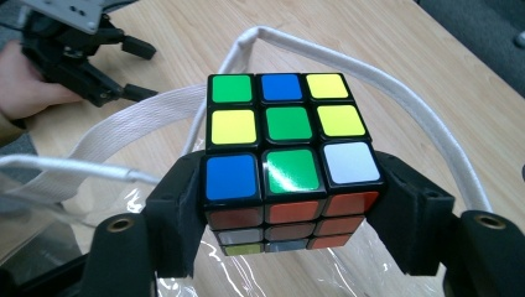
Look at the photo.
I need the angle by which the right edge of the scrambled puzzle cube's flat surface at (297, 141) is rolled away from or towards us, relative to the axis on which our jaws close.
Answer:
Away by 1 deg
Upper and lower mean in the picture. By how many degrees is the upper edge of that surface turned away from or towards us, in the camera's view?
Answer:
Away by 33 deg
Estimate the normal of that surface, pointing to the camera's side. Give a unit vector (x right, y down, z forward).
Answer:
(0.02, -0.52, -0.85)
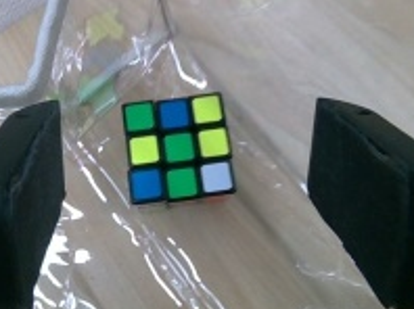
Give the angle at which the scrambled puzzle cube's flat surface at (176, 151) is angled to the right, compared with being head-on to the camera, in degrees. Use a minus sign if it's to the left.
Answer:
4
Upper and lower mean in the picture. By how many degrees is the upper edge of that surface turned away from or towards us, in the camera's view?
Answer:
Away by 12 deg
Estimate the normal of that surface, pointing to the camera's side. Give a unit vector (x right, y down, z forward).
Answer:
(0.13, -0.21, -0.97)
